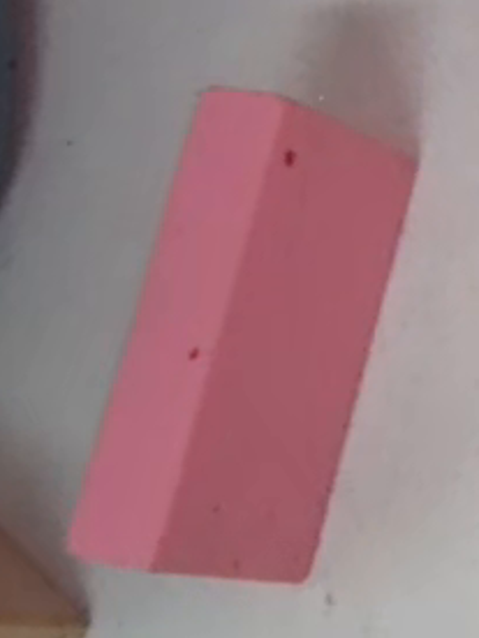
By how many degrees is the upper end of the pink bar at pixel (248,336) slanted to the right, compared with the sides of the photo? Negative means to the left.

16

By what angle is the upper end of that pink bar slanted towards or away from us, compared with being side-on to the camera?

away by 2°

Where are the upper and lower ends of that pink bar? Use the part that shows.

(314,106) and (179,577)

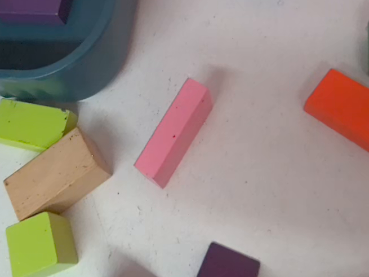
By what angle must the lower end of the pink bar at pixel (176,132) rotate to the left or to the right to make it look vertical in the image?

turn it right by 31°

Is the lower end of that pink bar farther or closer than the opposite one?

closer

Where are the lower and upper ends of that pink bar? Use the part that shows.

(149,179) and (204,85)

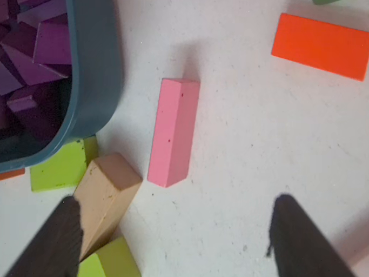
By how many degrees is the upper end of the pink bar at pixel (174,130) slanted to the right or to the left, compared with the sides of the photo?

right by 7°

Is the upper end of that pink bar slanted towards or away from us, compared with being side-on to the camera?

towards

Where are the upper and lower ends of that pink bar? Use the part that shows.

(180,78) and (167,188)

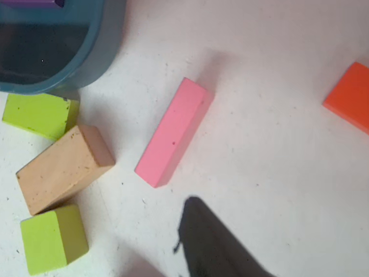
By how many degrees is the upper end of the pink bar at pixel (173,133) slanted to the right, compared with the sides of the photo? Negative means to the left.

26

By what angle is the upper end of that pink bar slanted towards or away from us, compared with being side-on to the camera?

towards by 7°

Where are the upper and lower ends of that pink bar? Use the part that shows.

(198,84) and (148,183)

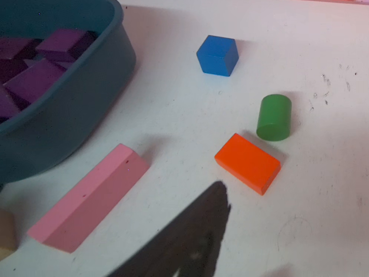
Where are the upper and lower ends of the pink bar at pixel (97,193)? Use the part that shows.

(136,152) and (48,246)

